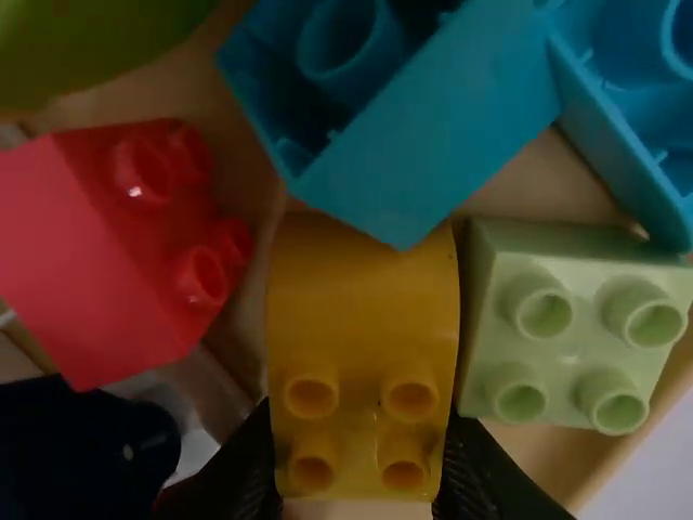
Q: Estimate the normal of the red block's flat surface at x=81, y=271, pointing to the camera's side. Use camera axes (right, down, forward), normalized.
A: [-0.06, 0.34, -0.94]
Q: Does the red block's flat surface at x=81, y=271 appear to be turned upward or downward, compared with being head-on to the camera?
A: downward
